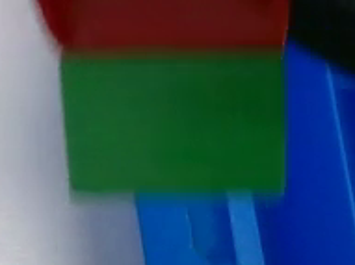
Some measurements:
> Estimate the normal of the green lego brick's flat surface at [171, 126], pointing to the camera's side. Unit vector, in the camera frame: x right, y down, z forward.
[-0.16, 0.07, -0.98]
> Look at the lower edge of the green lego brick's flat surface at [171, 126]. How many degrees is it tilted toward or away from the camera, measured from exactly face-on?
4 degrees away from the camera
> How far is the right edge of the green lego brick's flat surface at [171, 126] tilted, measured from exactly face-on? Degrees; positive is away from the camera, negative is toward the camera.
-10
